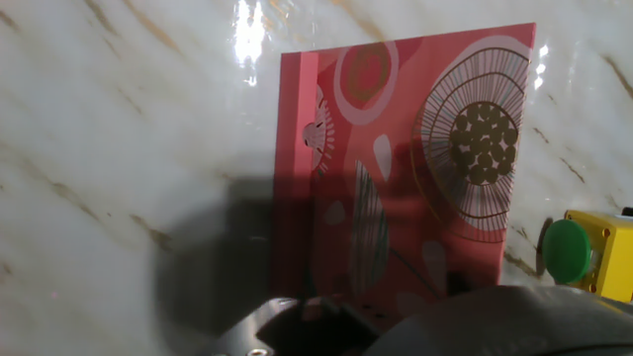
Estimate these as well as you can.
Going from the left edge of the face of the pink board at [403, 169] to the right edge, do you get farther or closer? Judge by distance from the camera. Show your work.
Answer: Normal (right, down, forward): x=-0.85, y=0.03, z=-0.53
Result: closer
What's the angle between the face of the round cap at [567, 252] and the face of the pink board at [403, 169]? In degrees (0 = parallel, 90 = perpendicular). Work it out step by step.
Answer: Normal (right, down, forward): x=-0.97, y=-0.12, z=-0.23
Other normal: x=-0.85, y=0.03, z=-0.53
Result: 21 deg
